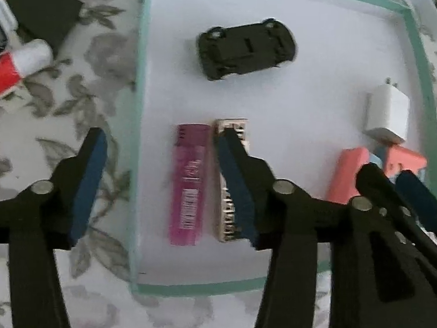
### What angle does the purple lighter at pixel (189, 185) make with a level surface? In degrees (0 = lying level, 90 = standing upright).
0 degrees

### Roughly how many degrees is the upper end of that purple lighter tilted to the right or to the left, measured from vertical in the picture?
6 degrees to the right

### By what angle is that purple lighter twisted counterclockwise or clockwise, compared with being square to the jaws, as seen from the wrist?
7 degrees clockwise

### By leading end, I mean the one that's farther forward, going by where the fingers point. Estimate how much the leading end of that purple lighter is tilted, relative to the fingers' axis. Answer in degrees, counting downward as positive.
-54

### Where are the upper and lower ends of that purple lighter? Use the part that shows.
(194, 123) and (182, 245)

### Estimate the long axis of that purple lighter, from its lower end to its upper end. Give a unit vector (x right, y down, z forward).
(0.06, -1.00, 0.03)

